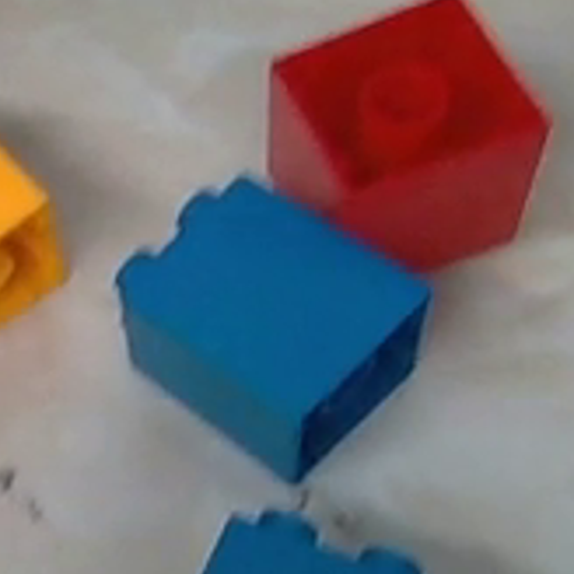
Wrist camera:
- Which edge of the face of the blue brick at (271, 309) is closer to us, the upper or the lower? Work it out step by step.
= Normal (right, down, forward): [0.00, -0.44, -0.90]
Result: lower
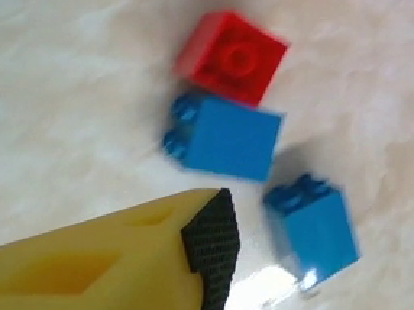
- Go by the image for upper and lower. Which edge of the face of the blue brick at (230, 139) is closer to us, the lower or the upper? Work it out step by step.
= Normal (right, down, forward): [0.27, 0.20, -0.94]
Result: upper
